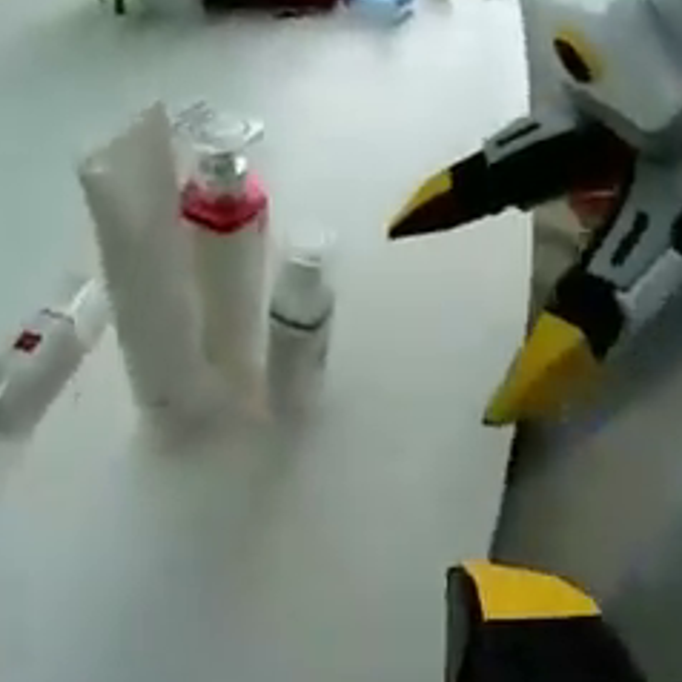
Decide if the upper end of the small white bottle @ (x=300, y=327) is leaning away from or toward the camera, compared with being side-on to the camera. Toward.
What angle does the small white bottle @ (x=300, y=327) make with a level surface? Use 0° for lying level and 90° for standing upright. 86°.
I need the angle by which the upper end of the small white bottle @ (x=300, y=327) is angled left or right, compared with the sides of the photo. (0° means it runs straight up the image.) Right by 5°.
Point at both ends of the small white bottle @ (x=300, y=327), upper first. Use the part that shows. (x=307, y=237) and (x=290, y=417)
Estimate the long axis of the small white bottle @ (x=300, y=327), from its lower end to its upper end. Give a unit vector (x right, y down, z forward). (0.11, -0.74, -0.67)
